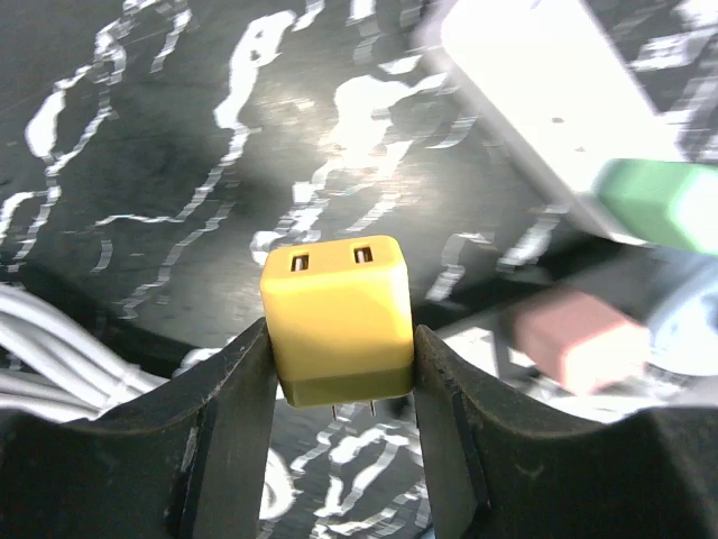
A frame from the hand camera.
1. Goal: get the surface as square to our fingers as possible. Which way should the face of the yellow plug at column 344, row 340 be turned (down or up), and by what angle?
turn it down by 24 deg
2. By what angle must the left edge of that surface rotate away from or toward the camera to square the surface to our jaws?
turn it away from the camera by 1 deg
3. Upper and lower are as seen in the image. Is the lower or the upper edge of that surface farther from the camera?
lower
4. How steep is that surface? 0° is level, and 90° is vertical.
16 deg
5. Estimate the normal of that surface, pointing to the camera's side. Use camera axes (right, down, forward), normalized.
[0.03, 0.43, -0.90]
